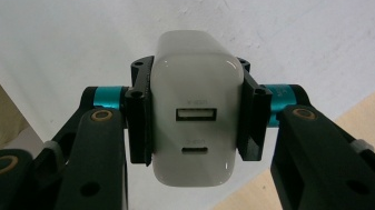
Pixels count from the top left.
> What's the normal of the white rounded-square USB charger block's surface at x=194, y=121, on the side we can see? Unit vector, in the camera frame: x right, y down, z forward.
(0.10, 0.39, -0.91)
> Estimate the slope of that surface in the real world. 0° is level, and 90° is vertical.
15 degrees
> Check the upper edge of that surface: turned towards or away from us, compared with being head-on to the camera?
towards
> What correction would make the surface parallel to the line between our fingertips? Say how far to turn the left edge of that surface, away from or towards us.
0 degrees
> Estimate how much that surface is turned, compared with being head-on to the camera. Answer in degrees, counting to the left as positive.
-8
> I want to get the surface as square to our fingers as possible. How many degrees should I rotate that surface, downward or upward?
turn it 2 degrees down
